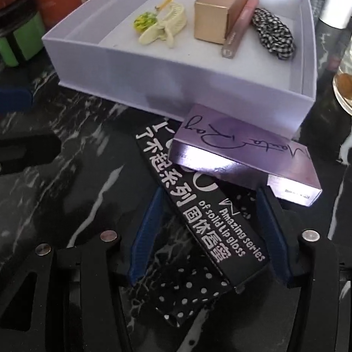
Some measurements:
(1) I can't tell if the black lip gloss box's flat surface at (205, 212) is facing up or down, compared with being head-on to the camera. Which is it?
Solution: up
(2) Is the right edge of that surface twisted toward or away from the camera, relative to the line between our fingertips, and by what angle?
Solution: 0 degrees
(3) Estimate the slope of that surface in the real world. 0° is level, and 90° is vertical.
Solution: 11 degrees
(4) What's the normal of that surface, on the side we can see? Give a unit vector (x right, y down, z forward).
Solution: x=-0.10, y=-0.55, z=-0.83
